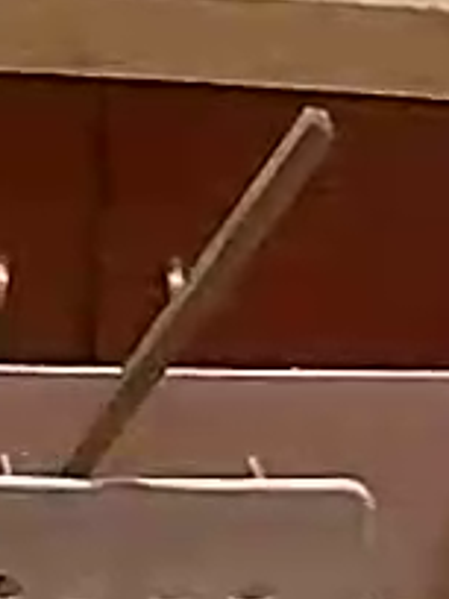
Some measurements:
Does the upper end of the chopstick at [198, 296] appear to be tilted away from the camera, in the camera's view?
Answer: no
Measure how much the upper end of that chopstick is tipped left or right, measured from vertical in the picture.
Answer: 36° right
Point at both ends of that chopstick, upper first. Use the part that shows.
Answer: [328, 112] and [65, 479]
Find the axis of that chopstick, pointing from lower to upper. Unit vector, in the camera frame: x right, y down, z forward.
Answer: (0.55, -0.74, -0.38)
